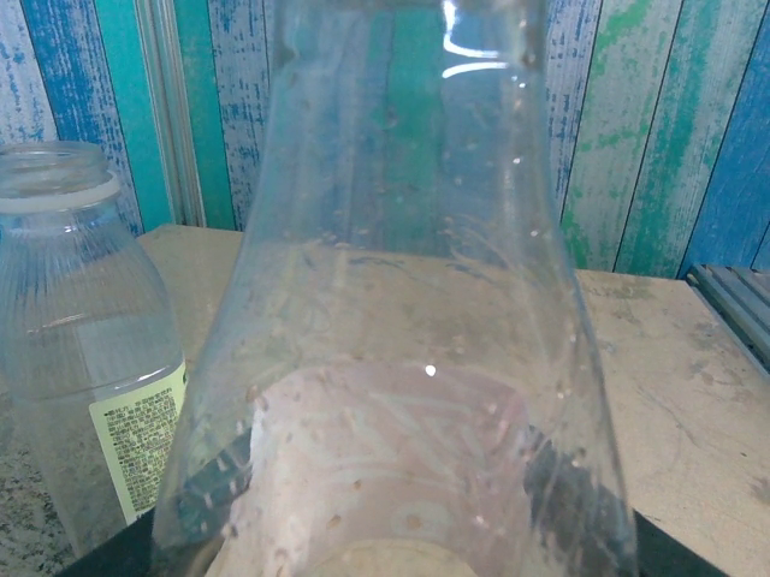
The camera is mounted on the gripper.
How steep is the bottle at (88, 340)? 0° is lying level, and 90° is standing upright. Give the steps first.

Ends: upper (60, 141); lower (117, 541)
Axis, lower to upper (right, down, forward): [0.05, -0.96, -0.28]
Up: [0.03, -0.90, -0.44]
Result: 80 deg

